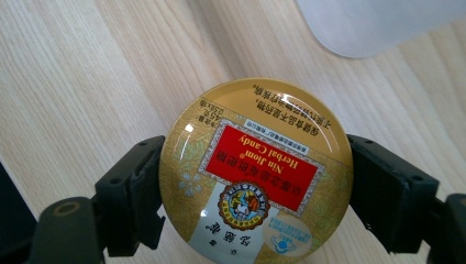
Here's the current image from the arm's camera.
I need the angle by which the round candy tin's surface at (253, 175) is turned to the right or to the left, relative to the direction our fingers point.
0 deg

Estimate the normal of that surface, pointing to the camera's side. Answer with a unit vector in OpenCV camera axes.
(0.01, 0.05, -1.00)

